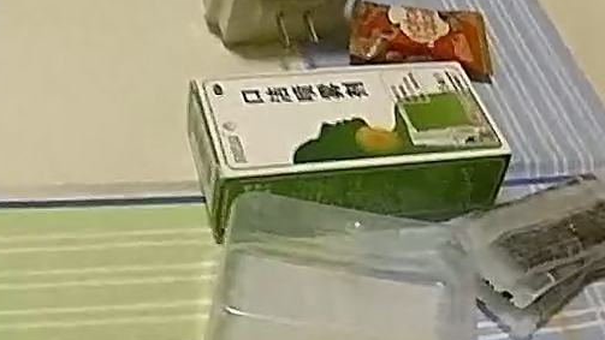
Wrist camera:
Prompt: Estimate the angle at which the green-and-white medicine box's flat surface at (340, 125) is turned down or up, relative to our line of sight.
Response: 47 deg up.

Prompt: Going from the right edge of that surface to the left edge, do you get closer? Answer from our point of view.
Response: Yes.

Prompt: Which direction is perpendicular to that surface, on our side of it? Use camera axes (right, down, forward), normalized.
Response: (0.15, -0.69, -0.71)

